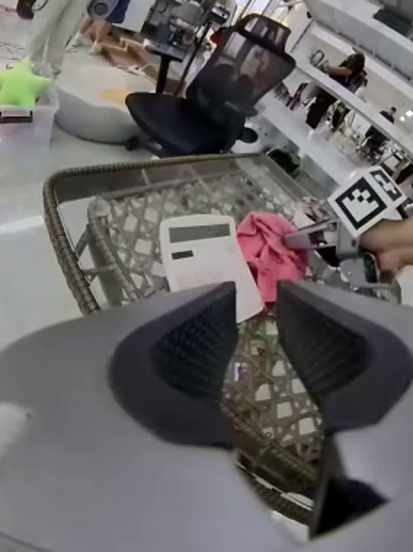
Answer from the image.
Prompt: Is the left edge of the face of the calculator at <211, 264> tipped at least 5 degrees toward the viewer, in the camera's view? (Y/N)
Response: Y

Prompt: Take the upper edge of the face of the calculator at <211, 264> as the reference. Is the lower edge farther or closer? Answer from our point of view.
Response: closer

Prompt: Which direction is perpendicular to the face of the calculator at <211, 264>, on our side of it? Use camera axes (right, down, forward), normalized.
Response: [0.45, -0.27, -0.85]

